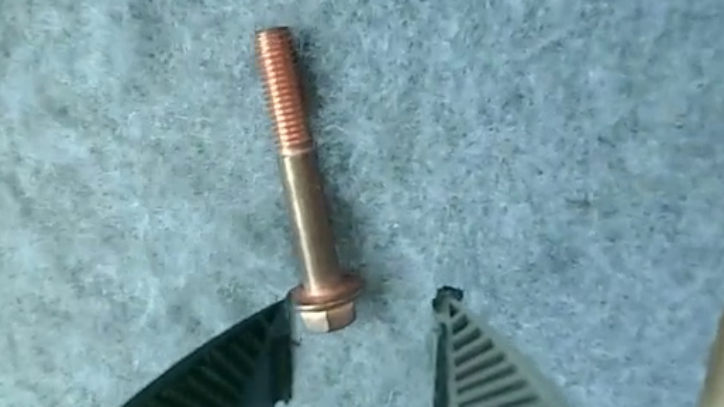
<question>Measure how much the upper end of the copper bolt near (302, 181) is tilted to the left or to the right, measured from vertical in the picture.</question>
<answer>13 degrees left.</answer>
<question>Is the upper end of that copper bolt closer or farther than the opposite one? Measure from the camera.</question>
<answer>Closer.</answer>
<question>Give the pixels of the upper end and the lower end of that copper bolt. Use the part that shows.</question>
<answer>(268, 28) and (335, 330)</answer>
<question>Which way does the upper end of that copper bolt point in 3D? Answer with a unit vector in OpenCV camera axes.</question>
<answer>(-0.19, -0.95, -0.25)</answer>
